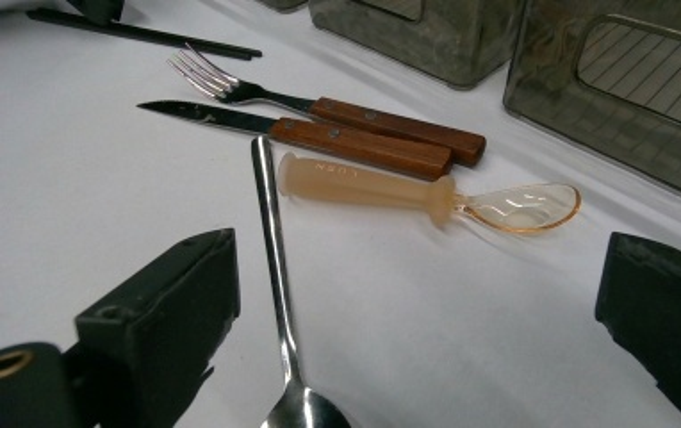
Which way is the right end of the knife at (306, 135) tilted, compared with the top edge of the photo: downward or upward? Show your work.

Ends: right (450, 165); left (138, 100)
Result: Downward

